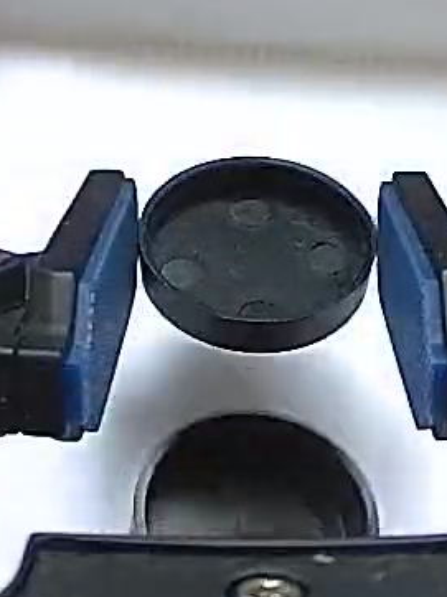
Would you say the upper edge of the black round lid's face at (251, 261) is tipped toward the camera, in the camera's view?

no

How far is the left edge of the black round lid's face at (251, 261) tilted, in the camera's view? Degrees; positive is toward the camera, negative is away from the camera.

7

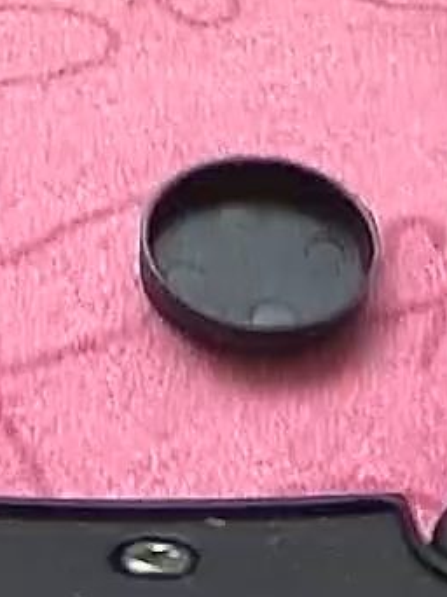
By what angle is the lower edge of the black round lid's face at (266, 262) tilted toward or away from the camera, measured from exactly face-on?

toward the camera by 38 degrees

